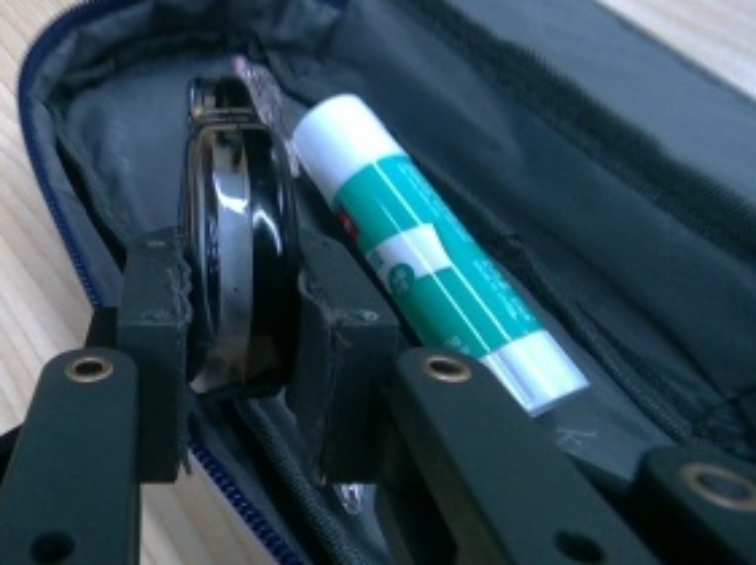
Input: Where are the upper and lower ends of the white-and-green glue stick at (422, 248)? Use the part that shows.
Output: (313, 108) and (547, 408)
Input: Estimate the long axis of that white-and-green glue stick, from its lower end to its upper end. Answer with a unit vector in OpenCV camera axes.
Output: [-0.53, -0.79, 0.32]
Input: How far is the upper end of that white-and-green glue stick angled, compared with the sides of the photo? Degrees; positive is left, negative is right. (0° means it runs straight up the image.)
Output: 38
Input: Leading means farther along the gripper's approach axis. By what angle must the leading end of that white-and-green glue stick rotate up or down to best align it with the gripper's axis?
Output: Turn it 38 deg down
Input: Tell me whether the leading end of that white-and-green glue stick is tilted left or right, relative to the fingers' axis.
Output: Left
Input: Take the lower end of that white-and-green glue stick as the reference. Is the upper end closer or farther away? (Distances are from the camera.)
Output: Farther away
